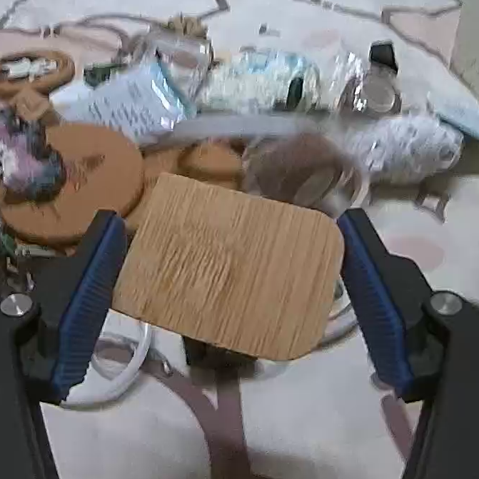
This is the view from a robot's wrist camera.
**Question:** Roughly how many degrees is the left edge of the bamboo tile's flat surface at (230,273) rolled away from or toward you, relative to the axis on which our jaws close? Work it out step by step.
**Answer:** Normal (right, down, forward): x=0.00, y=-0.27, z=-0.96
Line between the fingertips: x=1.00, y=0.00, z=0.04
Result: 2° away

